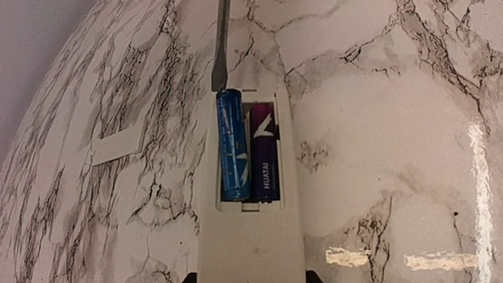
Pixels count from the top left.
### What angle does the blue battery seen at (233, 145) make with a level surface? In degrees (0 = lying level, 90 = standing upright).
11 degrees

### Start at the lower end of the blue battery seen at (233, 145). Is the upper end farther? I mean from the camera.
Yes

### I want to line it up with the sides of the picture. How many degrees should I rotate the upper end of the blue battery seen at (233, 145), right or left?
Turn it 6 degrees right

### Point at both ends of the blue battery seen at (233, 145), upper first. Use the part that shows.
(227, 89) and (239, 200)

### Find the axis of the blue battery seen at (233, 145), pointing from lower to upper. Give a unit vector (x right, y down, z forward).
[-0.12, -0.93, 0.35]

